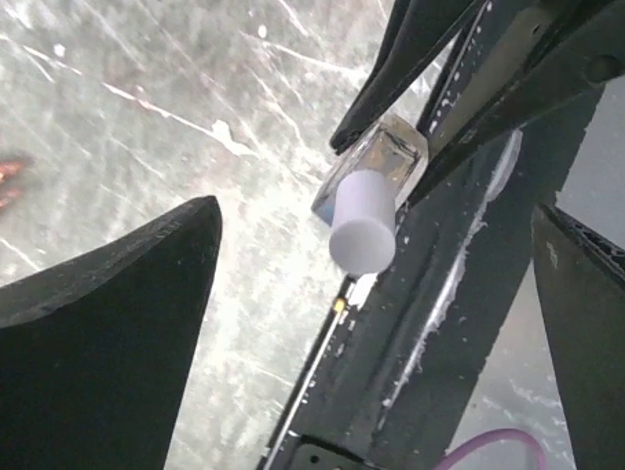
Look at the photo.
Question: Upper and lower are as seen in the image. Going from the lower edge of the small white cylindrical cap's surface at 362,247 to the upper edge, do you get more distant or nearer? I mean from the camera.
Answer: Nearer

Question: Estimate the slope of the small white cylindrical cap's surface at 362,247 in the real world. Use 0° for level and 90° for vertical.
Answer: 14°

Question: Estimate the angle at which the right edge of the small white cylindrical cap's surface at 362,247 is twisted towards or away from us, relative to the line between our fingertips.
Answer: 2° away from us

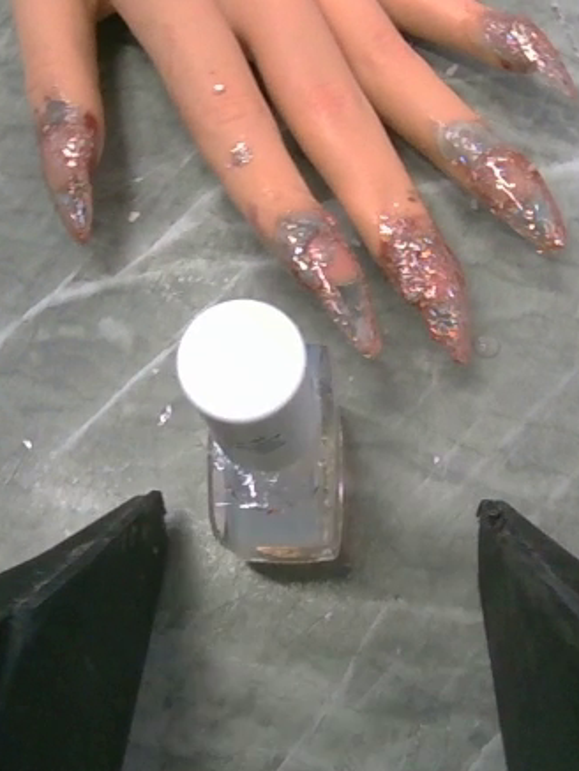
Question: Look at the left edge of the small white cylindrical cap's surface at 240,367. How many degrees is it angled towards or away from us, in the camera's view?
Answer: 6° away from us

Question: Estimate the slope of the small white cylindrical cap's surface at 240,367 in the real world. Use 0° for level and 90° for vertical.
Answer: 6°

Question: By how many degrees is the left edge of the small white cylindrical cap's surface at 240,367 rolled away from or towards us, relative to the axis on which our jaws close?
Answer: 2° towards us

